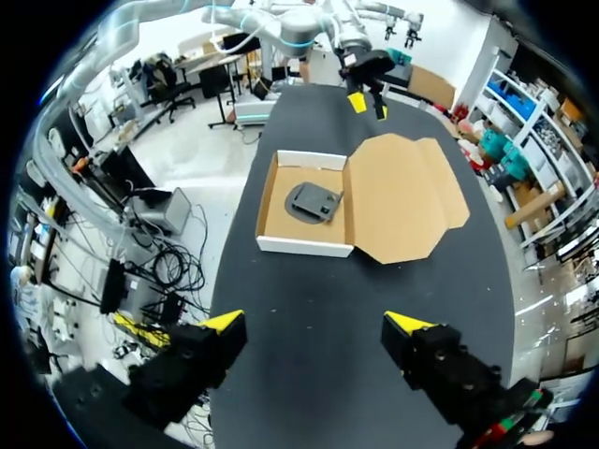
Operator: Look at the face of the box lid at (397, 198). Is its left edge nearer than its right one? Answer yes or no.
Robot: no
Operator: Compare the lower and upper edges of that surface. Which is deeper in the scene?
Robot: upper
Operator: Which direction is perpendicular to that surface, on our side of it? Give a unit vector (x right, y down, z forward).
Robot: x=-0.53, y=-0.45, z=-0.72
